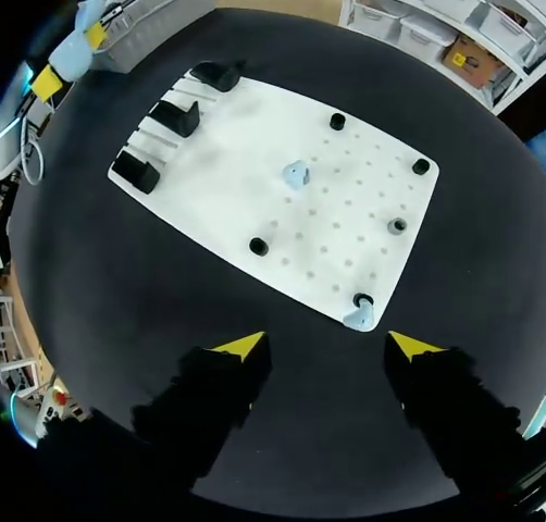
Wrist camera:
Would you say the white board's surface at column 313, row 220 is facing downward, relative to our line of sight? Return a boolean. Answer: False
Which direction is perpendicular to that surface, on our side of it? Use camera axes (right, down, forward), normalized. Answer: (-0.12, -0.09, -0.99)
